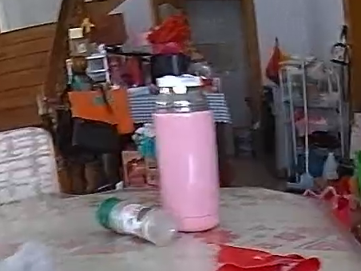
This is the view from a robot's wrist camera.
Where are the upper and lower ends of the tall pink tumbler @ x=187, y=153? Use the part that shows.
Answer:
x=175, y=76 and x=197, y=231
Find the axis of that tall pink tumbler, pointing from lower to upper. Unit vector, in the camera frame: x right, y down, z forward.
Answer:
(-0.12, -0.99, -0.07)
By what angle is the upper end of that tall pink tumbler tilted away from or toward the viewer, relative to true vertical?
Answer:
3° away from the viewer
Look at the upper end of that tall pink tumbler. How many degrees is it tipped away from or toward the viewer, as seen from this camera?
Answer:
6° toward the viewer
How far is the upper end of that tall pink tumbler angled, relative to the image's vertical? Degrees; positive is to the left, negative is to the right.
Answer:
8
